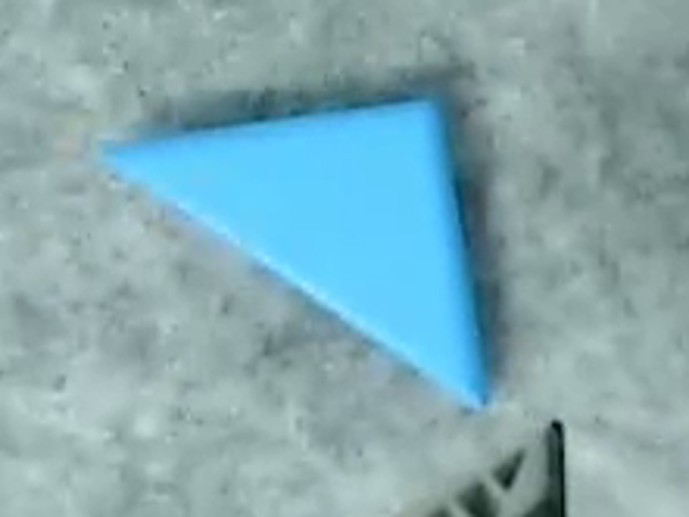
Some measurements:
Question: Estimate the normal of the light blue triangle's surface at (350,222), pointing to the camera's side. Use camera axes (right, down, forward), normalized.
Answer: (-0.24, 0.20, -0.95)

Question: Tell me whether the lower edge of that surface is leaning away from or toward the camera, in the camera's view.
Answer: Away from the camera.

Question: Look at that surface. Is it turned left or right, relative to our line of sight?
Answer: Left.

